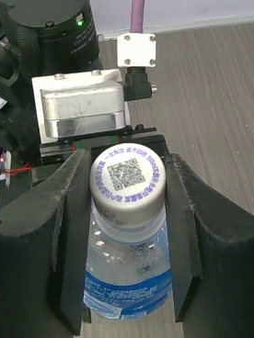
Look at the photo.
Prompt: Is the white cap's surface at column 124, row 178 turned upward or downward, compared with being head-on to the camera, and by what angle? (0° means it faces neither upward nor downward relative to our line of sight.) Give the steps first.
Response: Normal (right, down, forward): [-0.06, -0.45, -0.89]
Result: Up by 25 degrees.

